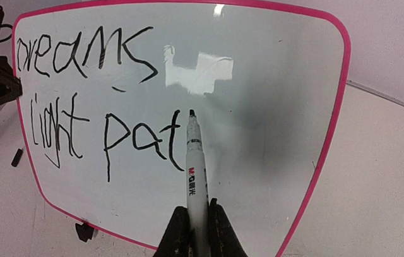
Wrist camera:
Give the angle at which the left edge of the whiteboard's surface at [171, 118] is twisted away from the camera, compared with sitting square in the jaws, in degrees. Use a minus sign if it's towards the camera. 12
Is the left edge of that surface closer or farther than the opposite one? farther
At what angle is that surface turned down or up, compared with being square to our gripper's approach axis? up by 10°
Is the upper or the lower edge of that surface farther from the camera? lower
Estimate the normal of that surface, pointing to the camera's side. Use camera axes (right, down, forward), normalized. (-0.19, 0.38, -0.91)
